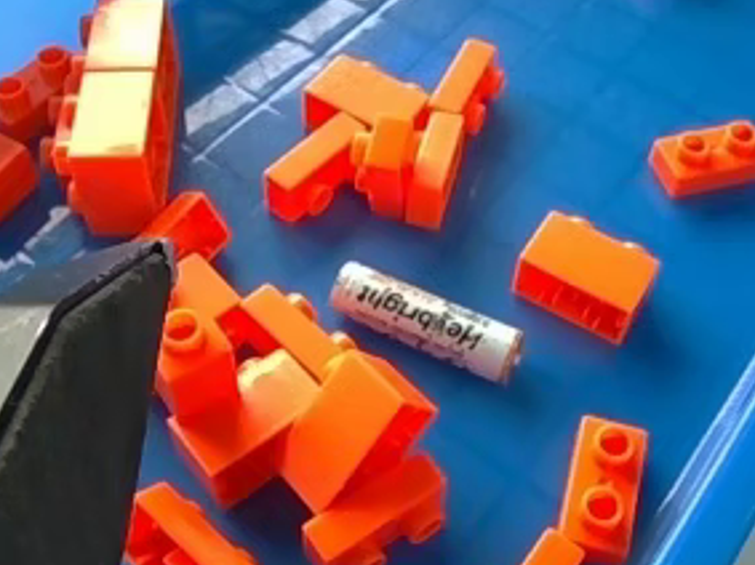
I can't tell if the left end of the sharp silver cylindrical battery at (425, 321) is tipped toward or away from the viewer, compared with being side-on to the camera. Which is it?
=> away
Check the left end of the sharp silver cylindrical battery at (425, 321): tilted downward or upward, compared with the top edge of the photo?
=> up
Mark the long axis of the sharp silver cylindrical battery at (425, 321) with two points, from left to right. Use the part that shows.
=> (336, 282) and (515, 361)
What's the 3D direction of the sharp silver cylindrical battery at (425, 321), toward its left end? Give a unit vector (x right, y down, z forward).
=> [-0.88, -0.39, 0.26]
